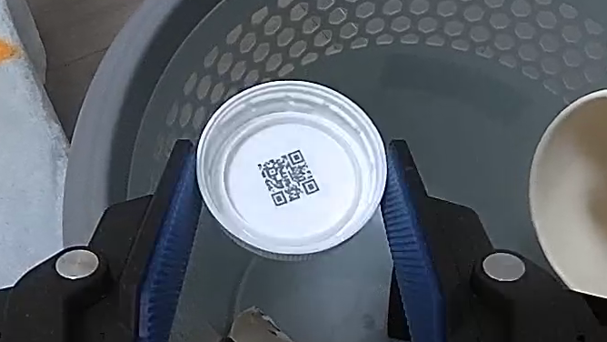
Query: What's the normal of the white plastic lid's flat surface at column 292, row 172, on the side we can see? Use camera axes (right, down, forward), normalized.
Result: [0.17, -0.25, -0.95]
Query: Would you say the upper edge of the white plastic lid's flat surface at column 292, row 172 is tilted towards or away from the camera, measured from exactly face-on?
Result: Away from the camera.
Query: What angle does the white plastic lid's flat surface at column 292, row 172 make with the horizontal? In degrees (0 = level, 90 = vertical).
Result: 11°.
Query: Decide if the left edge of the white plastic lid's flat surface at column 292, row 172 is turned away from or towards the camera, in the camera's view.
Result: Towards the camera.
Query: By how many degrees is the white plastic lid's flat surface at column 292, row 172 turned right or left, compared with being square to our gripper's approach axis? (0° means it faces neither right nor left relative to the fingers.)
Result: 11° right.
